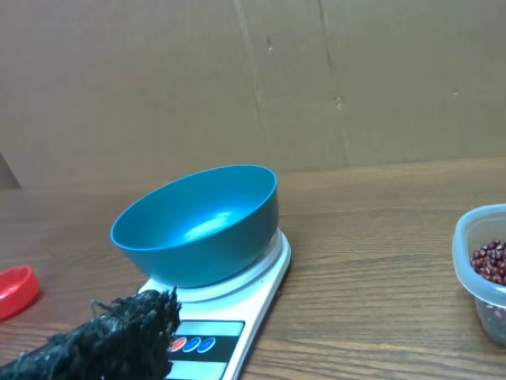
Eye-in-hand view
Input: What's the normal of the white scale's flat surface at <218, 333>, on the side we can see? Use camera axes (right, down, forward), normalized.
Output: [-0.29, -0.82, -0.48]
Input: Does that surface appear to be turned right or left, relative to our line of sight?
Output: left
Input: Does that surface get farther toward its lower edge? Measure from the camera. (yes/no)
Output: no
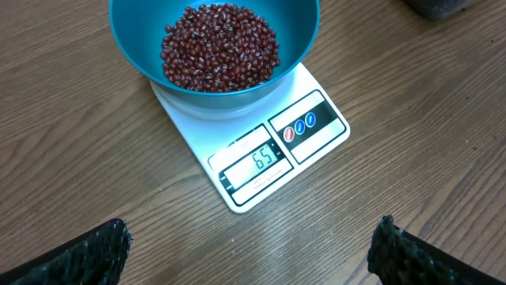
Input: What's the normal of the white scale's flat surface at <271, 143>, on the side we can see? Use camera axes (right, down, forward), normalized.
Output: [0.11, -0.21, -0.97]
